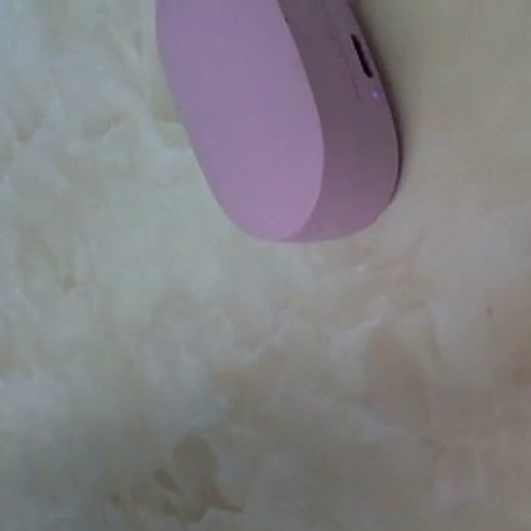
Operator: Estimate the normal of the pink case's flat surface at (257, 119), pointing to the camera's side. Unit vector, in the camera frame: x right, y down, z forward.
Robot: x=-0.80, y=0.14, z=-0.58
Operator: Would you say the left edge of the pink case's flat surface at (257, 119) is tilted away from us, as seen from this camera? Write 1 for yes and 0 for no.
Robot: 1
